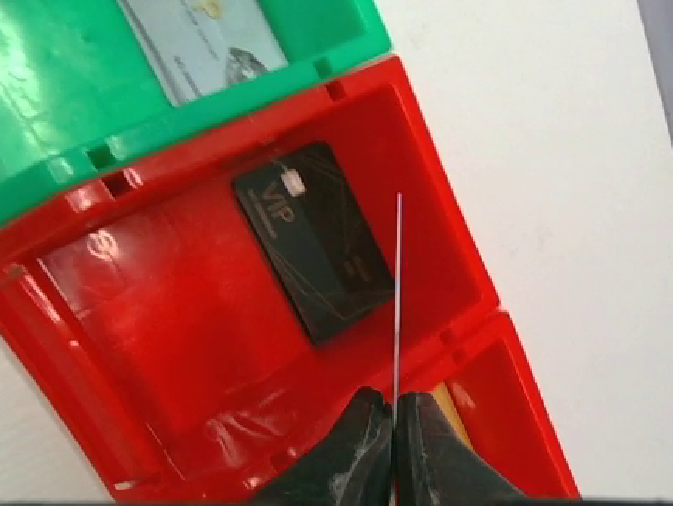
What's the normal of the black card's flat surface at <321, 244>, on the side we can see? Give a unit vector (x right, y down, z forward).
[0.41, -0.03, -0.91]
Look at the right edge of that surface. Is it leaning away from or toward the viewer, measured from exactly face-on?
away
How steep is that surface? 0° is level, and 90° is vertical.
3°
